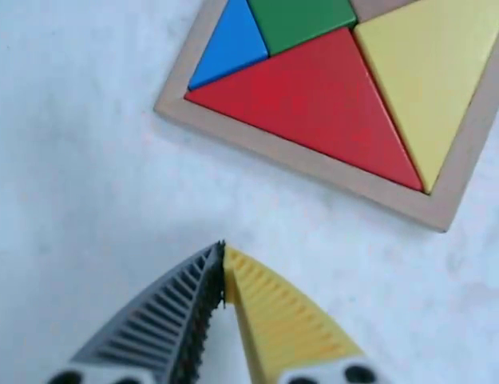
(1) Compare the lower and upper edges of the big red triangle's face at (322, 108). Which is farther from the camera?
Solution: The upper edge.
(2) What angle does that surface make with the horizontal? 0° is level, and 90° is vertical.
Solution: 0 degrees.
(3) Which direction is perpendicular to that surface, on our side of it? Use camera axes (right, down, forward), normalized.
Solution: x=-0.11, y=-0.15, z=-0.98
